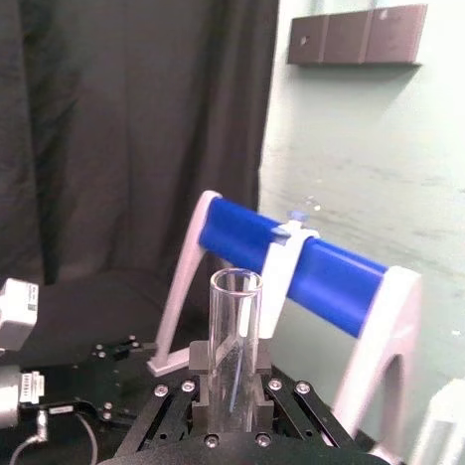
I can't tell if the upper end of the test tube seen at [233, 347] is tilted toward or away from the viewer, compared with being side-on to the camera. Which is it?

Toward.

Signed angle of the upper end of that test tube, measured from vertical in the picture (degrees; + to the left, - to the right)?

-3

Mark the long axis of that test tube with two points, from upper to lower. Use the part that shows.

[237, 268] and [229, 434]

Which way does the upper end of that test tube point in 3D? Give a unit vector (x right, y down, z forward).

x=0.04, y=-0.96, z=-0.26

